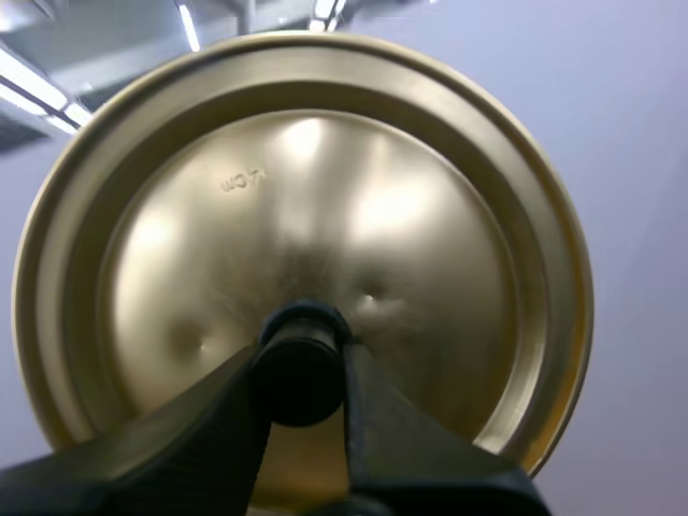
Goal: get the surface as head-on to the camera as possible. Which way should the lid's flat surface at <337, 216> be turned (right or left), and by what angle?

turn it 1° right

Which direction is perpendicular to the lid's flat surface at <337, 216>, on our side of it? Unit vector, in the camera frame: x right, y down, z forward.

x=0.00, y=0.04, z=-1.00

